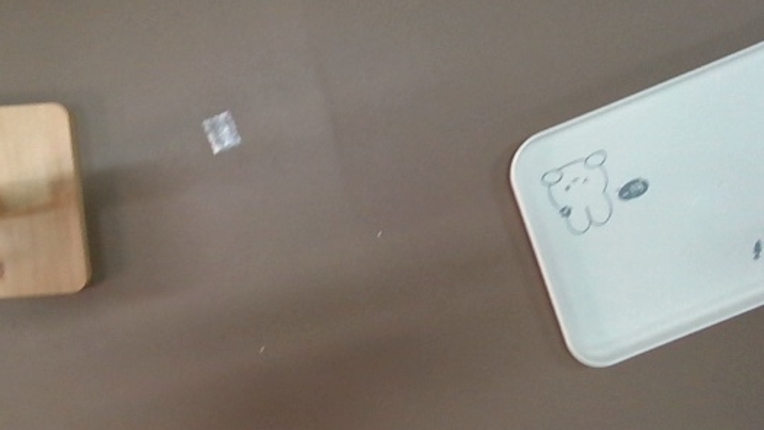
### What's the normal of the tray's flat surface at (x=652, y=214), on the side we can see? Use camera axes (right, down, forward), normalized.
[0.17, 0.03, -0.99]

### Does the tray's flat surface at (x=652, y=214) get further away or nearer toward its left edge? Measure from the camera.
nearer

